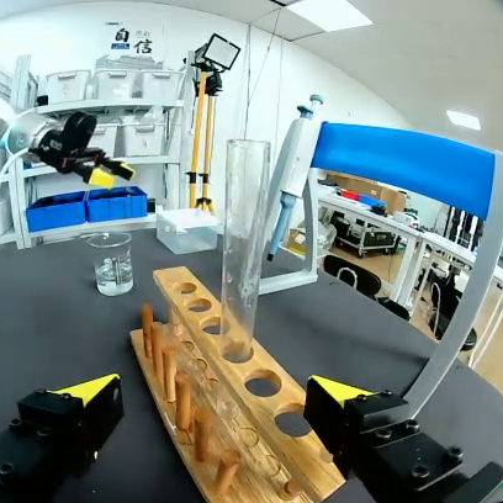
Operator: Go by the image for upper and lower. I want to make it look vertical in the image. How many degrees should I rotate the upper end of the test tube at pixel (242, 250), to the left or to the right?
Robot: turn it left by 4°
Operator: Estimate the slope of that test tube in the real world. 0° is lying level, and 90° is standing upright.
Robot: 88°
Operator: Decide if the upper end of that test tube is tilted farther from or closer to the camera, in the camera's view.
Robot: closer
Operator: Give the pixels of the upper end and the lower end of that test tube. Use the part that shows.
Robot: (248, 140) and (234, 361)
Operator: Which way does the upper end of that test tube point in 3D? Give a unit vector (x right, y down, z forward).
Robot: x=0.08, y=-0.94, z=-0.33
